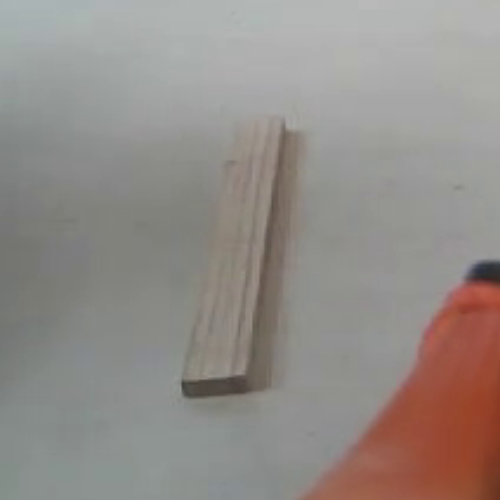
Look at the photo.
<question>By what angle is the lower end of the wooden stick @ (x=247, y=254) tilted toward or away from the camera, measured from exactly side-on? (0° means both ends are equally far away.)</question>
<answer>Toward by 45 degrees</answer>
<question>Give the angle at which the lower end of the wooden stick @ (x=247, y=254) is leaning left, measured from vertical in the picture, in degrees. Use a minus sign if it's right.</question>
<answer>10</answer>
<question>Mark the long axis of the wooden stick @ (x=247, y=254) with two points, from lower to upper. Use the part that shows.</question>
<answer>(x=222, y=400) and (x=271, y=117)</answer>
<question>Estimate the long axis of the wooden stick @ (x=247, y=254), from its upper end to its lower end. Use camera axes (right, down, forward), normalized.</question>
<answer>(-0.10, 0.71, -0.70)</answer>
